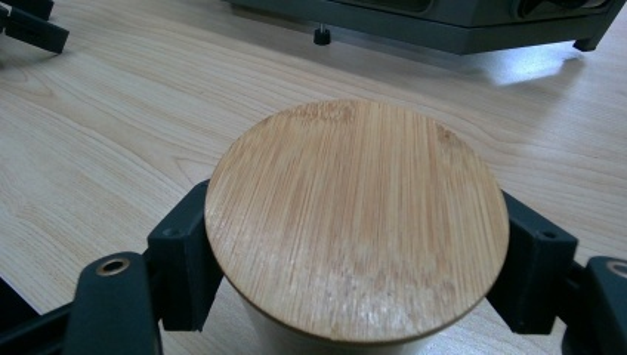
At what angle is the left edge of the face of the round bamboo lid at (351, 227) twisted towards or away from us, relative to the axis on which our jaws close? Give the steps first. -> Normal (right, down, forward): x=-0.01, y=-0.67, z=-0.74
Line between the fingertips: x=1.00, y=0.01, z=0.01
Result: 1° away
